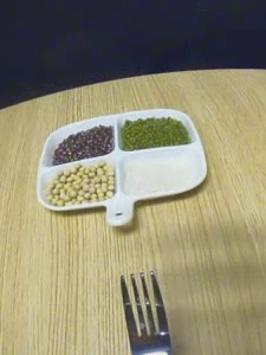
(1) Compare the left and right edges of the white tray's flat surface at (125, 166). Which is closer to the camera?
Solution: Right.
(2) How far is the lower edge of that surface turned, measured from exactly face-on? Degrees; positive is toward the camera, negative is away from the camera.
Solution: 48
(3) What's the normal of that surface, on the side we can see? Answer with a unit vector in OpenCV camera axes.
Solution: (-0.23, -0.70, -0.68)
